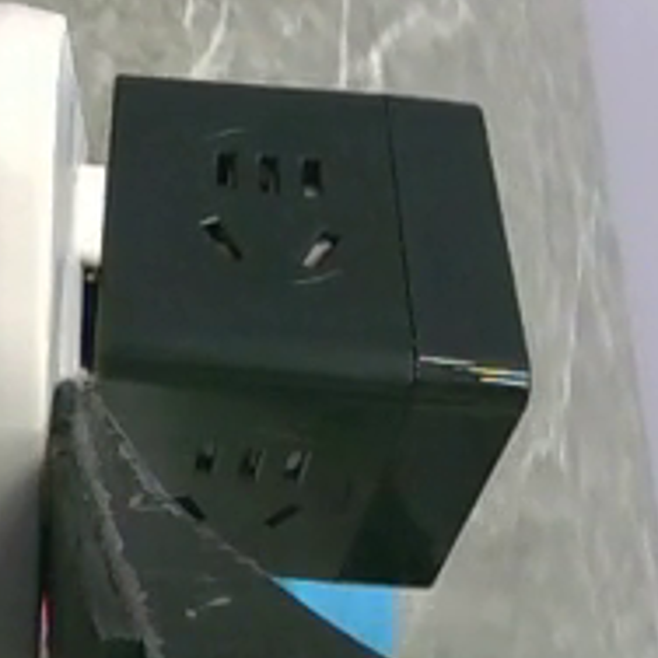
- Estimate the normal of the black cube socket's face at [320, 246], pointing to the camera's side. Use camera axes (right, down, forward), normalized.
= [0.27, -0.56, -0.79]
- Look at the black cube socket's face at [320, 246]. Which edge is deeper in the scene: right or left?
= Right.
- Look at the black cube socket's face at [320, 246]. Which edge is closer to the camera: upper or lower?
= Lower.
